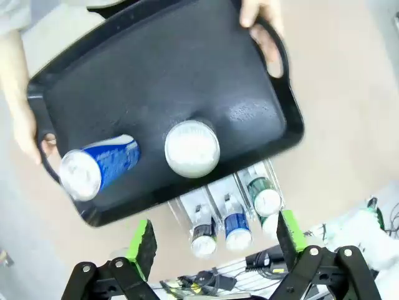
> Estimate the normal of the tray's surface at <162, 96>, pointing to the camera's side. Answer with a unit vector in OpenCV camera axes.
x=-0.04, y=0.24, z=-0.97
